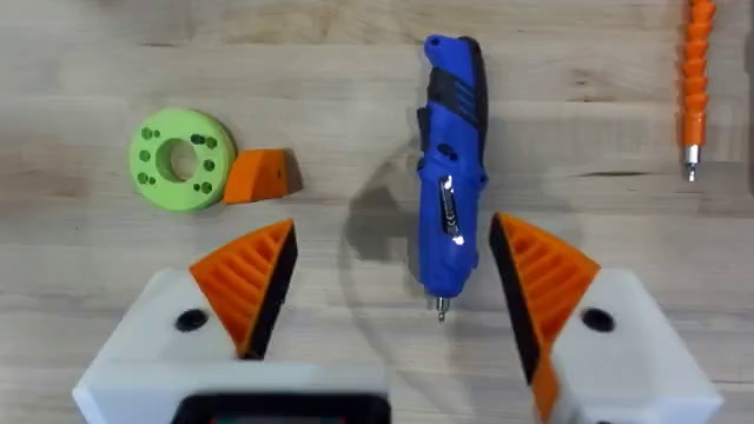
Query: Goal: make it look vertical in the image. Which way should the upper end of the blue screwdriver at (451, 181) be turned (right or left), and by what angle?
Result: Turn it 3° left.
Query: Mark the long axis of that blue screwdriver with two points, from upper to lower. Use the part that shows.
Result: (459, 35) and (443, 321)
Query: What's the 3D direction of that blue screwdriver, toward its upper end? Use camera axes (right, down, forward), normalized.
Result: [0.05, -1.00, -0.05]
